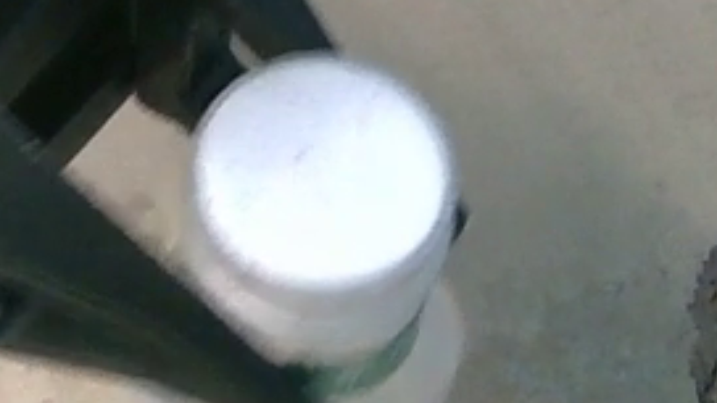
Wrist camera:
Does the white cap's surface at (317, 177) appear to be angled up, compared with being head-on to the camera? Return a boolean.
true

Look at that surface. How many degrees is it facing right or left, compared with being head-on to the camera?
6 degrees right

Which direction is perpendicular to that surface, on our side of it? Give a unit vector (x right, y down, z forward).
[0.13, -0.44, -0.89]

